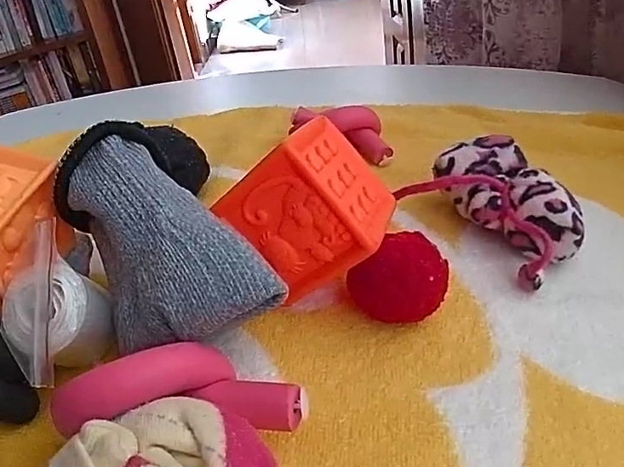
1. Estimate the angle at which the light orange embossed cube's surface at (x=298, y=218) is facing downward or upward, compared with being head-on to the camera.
down by 24 degrees
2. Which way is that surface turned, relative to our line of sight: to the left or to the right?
left
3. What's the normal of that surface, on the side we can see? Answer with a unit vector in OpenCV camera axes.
[-0.31, 0.40, -0.86]
